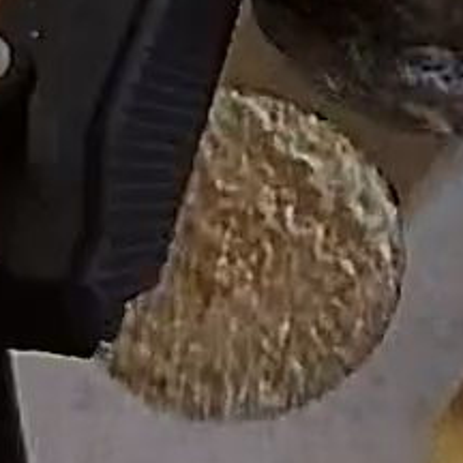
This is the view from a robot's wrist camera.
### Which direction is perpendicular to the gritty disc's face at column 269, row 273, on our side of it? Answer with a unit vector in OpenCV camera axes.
(0.30, 0.09, -0.95)

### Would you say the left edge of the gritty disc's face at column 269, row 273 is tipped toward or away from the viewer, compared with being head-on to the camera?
toward

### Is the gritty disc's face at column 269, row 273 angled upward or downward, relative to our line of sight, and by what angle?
7 degrees down

